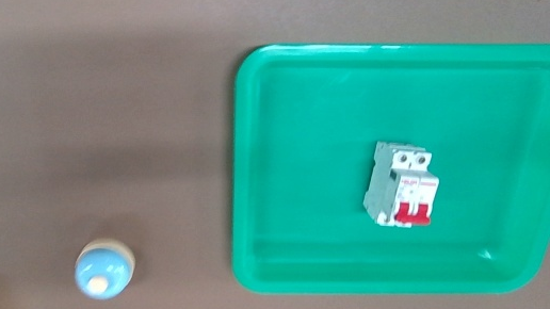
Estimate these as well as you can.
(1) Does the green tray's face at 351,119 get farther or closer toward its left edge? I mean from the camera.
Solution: Closer.
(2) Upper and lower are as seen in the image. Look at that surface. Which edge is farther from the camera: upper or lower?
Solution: Lower.
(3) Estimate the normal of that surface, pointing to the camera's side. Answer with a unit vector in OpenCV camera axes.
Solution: [0.14, 0.31, -0.94]
